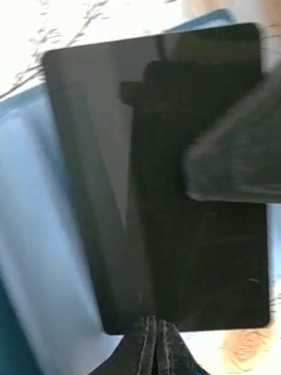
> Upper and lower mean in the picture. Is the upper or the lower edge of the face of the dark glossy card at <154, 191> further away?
lower
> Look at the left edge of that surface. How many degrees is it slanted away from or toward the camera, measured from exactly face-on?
away by 5°
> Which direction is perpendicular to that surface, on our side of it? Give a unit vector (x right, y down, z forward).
(-0.11, 0.28, -0.95)
